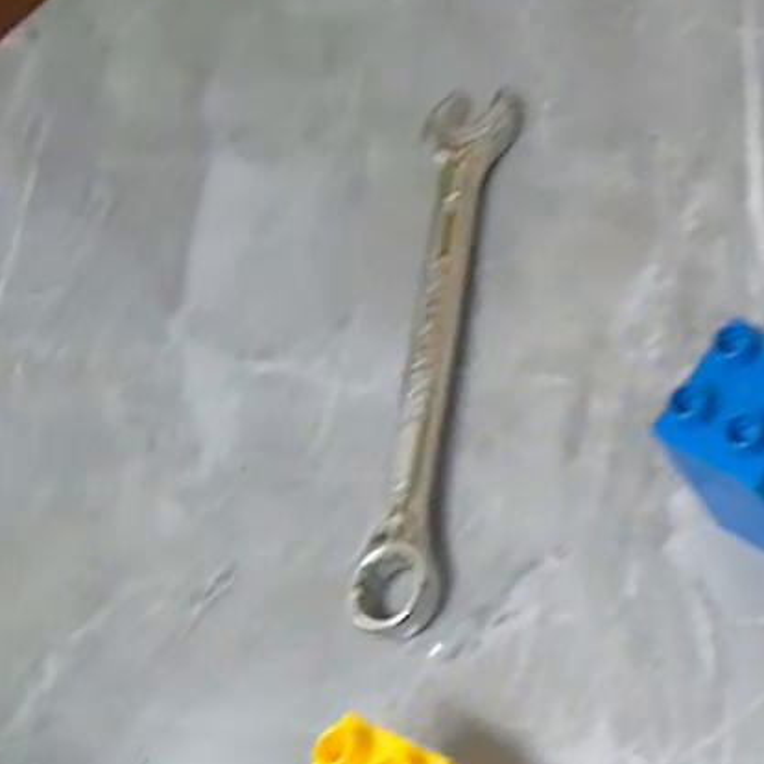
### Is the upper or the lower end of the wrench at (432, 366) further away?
upper

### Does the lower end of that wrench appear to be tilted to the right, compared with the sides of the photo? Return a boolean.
false

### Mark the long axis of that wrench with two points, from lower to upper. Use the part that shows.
(389, 635) and (478, 80)

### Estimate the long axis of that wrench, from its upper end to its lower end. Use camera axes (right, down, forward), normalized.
x=-0.17, y=0.78, z=-0.60

